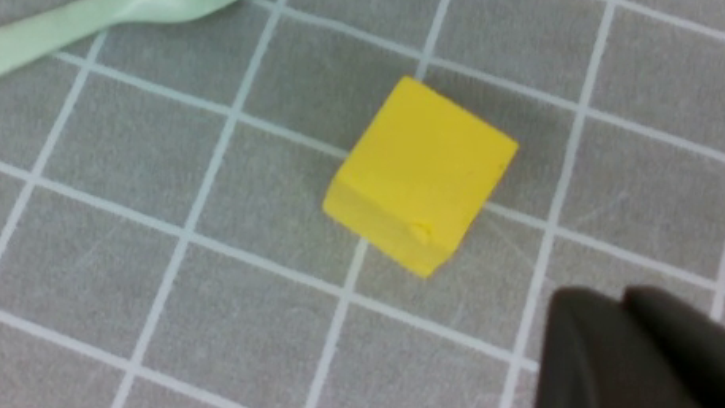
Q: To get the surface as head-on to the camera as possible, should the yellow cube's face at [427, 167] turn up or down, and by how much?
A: turn it 18° down
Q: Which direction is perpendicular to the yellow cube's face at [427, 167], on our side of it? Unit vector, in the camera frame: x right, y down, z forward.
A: (0.14, -0.26, -0.95)
